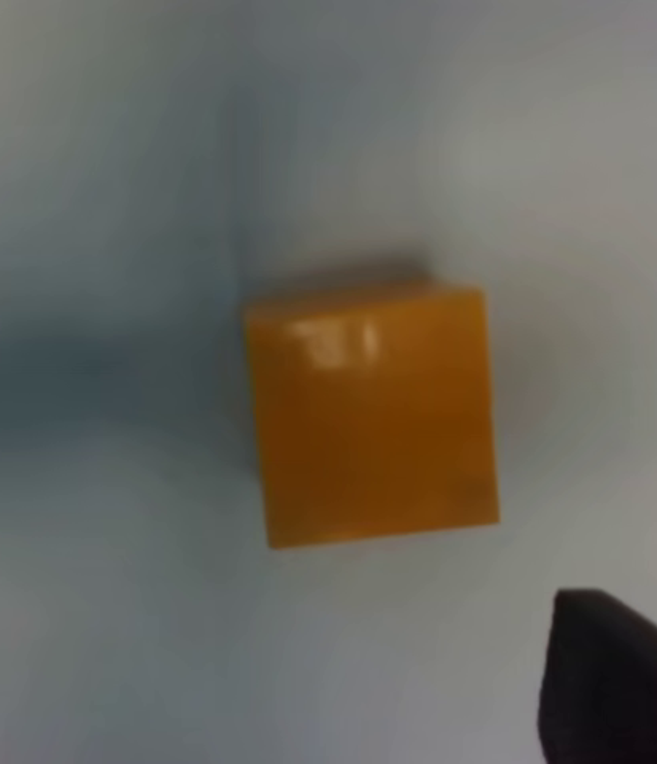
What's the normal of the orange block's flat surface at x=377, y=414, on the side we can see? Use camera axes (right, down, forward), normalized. x=0.08, y=0.15, z=-0.99
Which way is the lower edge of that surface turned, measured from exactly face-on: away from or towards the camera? away from the camera
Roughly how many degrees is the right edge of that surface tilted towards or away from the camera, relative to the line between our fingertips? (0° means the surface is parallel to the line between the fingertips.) 2° towards the camera
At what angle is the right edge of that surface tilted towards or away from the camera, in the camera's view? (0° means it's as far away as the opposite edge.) 7° away from the camera
